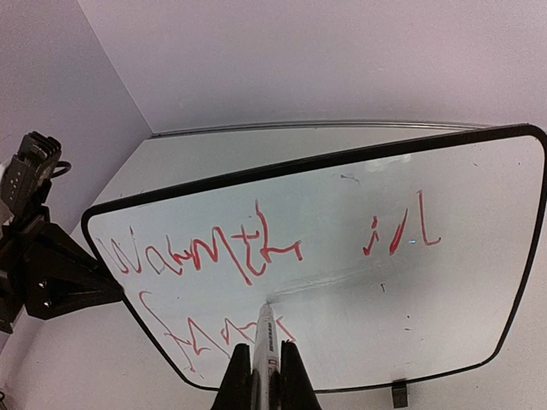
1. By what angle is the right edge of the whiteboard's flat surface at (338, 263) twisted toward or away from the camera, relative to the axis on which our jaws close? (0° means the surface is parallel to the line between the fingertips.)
toward by 9 degrees
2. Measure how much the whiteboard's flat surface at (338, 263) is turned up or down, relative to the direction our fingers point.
down by 1 degree
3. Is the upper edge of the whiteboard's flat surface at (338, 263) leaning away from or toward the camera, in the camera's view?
toward
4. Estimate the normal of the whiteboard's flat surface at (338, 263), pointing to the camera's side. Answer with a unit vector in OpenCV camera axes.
x=-0.14, y=0.45, z=-0.88
